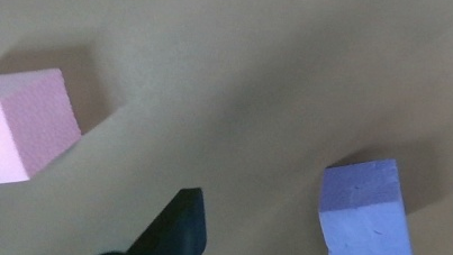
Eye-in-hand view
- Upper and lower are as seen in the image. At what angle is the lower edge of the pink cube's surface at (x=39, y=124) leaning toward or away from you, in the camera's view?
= toward by 6°
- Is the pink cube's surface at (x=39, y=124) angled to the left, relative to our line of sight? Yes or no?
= no
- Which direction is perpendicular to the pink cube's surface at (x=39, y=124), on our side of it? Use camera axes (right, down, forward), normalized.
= (0.92, -0.09, -0.38)
